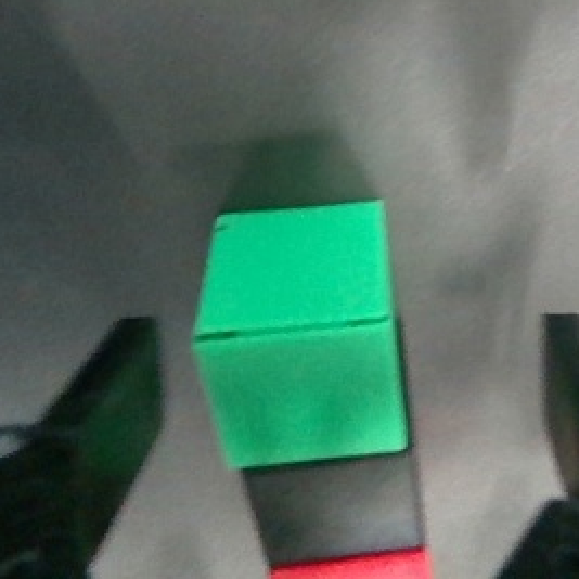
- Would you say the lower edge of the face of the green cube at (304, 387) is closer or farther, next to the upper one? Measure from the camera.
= Farther
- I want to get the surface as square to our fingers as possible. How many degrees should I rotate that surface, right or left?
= Turn it left by 4°
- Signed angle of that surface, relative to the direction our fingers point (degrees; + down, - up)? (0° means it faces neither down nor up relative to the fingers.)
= 20
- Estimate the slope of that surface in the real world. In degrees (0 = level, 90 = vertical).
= 4°
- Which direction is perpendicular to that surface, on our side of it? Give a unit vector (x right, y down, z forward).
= x=-0.03, y=0.64, z=-0.77
